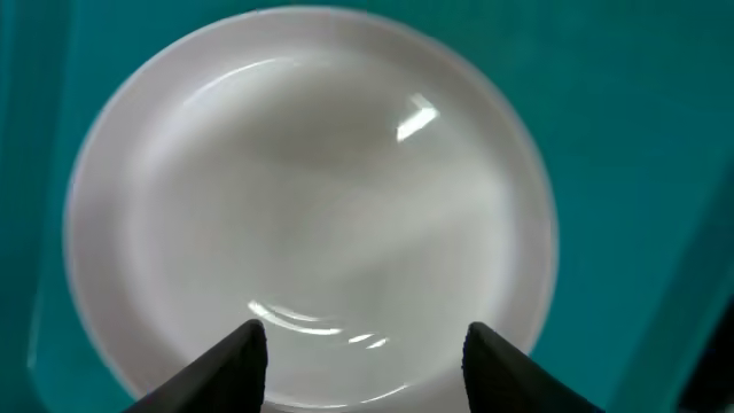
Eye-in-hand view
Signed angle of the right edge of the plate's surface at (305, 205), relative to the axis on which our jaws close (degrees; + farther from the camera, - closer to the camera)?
2
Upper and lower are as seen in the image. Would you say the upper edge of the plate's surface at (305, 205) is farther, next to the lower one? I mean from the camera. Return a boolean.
false
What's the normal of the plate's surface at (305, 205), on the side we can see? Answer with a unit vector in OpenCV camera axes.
x=0.03, y=0.20, z=-0.98
